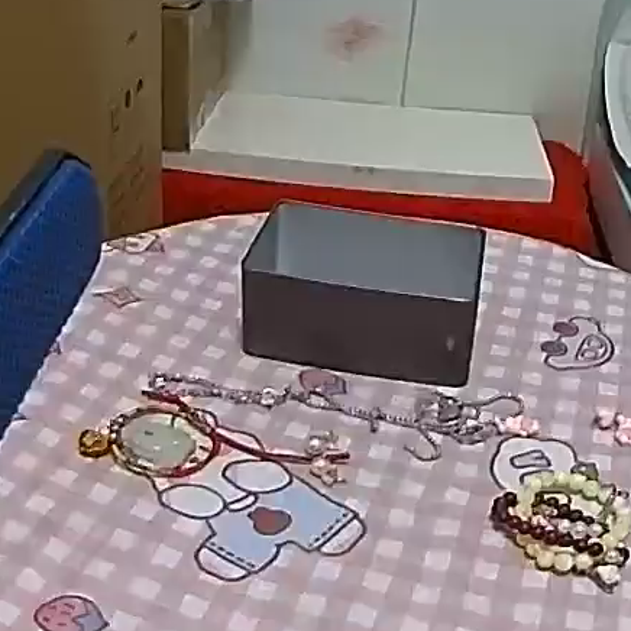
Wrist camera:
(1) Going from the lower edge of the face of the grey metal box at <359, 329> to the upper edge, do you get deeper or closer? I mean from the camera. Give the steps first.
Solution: Normal (right, down, forward): x=-0.21, y=0.56, z=-0.80
Result: closer
